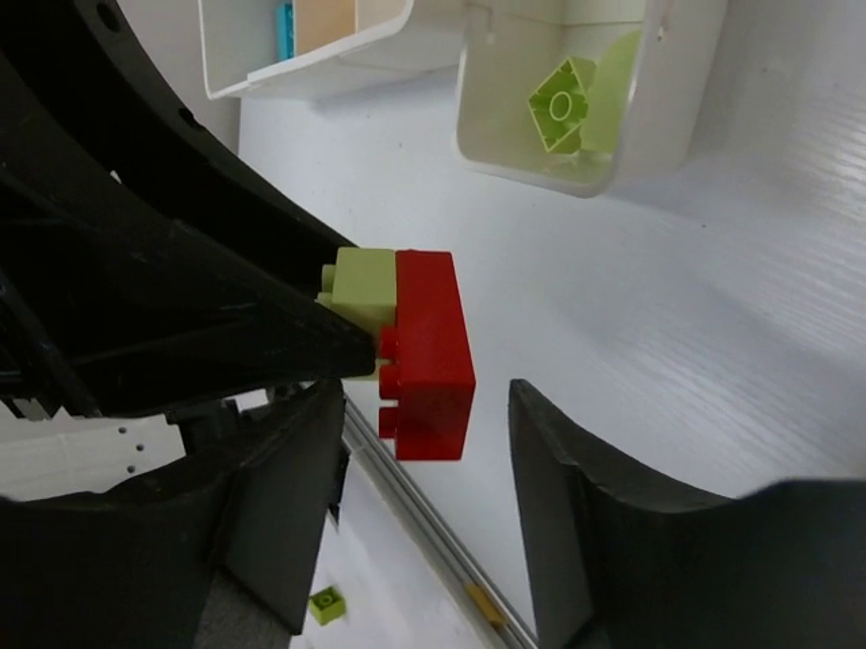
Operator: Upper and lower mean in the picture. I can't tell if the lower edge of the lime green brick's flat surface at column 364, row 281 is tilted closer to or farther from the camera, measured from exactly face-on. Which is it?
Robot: closer
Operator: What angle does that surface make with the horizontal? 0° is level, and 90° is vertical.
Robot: 76 degrees
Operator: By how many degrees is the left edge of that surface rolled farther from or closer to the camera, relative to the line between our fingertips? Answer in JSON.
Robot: {"direction": "closer", "degrees": 4}
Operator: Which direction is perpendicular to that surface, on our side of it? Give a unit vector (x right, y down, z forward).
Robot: [0.05, -0.77, -0.64]
